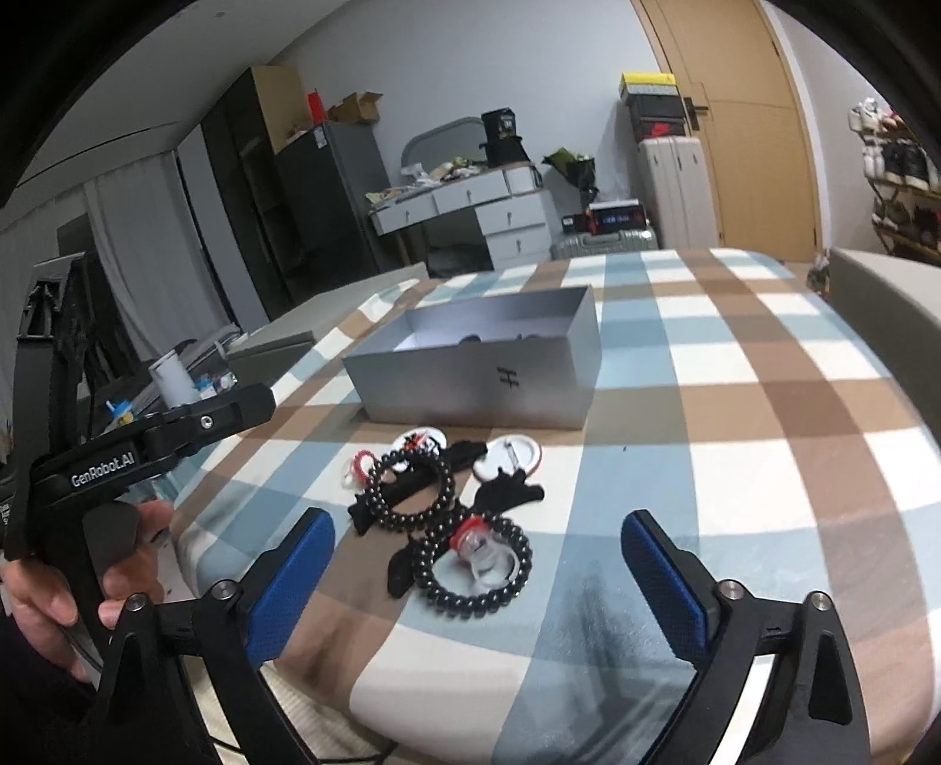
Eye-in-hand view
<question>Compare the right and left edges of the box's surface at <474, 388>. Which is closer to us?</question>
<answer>The right edge</answer>
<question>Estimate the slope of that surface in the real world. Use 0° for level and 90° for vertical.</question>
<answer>90 deg</answer>
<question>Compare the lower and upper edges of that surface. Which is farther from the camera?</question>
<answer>The lower edge</answer>
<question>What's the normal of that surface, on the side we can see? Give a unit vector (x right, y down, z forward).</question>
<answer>(-0.41, 0.53, -0.75)</answer>
